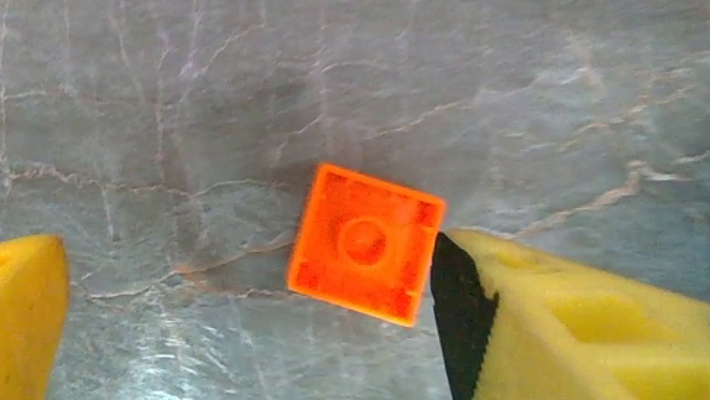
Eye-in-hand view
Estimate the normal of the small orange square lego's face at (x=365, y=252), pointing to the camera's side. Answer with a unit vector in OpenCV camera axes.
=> x=0.20, y=0.12, z=-0.97
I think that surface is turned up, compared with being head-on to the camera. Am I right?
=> Nope
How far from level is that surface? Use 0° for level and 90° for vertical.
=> 3°
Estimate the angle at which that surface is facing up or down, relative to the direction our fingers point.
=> Up by 33°
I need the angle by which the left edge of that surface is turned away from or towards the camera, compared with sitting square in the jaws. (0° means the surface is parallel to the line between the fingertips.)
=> Towards by 2°
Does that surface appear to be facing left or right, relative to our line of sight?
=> Right
